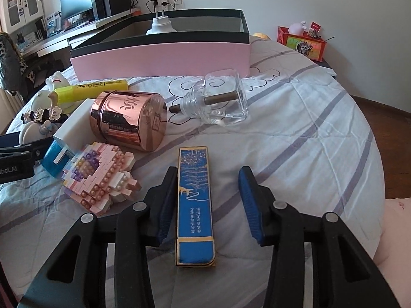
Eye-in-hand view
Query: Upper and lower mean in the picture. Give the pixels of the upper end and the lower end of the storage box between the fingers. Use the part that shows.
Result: column 193, row 146 and column 196, row 266
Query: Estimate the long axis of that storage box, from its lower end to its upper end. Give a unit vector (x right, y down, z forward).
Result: (-0.05, -0.73, 0.68)
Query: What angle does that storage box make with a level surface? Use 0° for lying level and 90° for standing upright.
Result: 5 degrees
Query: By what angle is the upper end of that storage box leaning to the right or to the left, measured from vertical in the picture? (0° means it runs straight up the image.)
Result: 1 degree left
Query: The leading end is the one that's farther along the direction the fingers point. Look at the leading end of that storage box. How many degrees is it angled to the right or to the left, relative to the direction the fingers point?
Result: 4 degrees left
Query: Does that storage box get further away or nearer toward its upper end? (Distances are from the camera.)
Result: further away
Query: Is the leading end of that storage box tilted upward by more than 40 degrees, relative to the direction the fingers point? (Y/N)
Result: N
